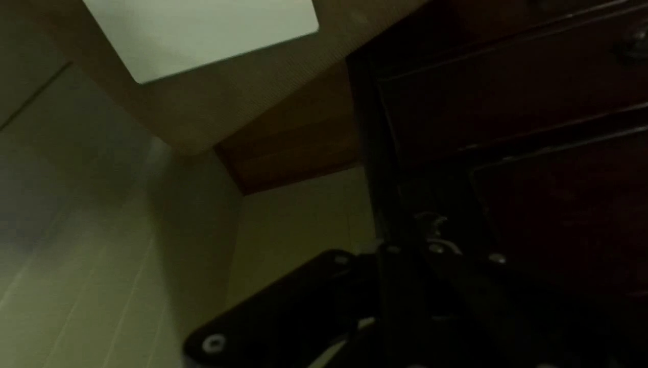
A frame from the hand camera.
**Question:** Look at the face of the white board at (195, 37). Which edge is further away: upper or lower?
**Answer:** The lower edge

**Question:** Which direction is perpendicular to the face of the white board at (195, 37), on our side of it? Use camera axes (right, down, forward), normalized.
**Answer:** [0.00, 0.66, -0.76]

